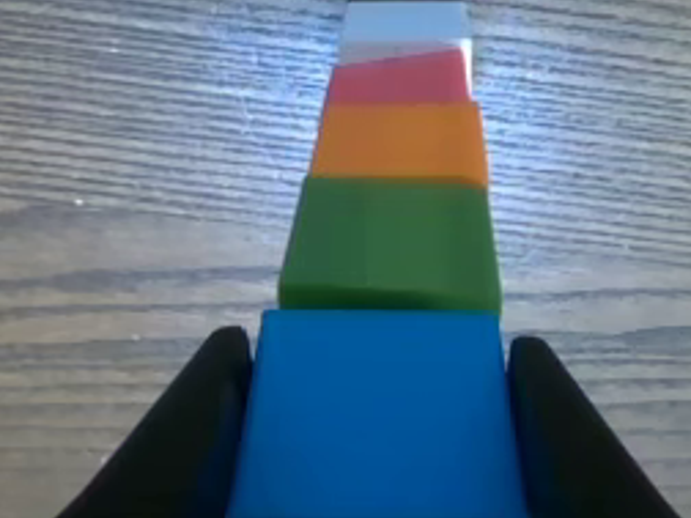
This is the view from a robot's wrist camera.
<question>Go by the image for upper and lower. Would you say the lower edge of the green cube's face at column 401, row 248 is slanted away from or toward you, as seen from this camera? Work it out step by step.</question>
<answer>Normal (right, down, forward): [-0.05, -0.81, -0.59]
Result: toward</answer>
